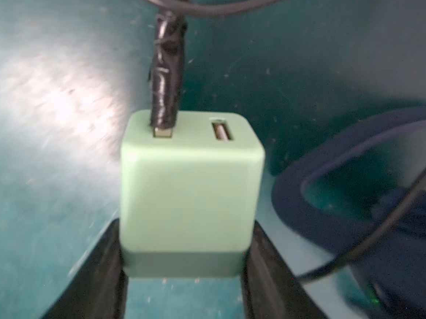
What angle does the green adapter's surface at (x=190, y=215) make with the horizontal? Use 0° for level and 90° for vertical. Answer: 6 deg
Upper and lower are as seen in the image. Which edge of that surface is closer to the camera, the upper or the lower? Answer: Upper
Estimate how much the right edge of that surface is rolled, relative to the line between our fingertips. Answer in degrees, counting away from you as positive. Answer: 2
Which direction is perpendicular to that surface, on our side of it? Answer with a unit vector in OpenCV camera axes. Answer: (0.17, 0.44, -0.88)
